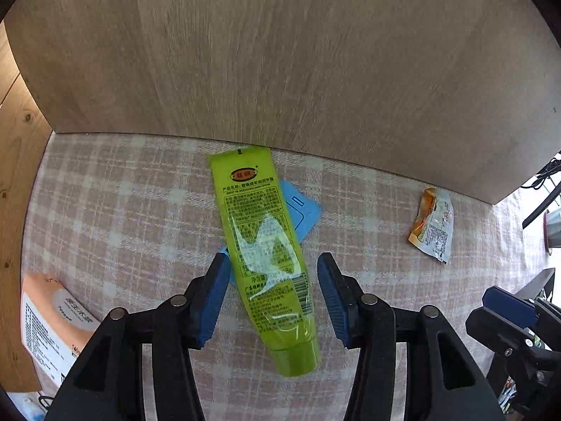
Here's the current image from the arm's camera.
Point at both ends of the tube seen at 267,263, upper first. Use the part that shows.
238,148 and 301,375
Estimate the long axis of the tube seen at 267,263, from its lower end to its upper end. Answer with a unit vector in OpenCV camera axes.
x=-0.27, y=-0.92, z=0.28
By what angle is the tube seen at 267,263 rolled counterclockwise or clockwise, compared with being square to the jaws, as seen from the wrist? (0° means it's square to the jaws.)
CCW by 19 degrees
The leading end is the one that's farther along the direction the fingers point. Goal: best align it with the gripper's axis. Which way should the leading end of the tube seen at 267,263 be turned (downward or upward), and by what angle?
Turn it down by 54 degrees
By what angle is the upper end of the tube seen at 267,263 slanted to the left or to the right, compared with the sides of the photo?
Left by 15 degrees
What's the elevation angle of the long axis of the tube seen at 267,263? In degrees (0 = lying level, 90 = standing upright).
7 degrees
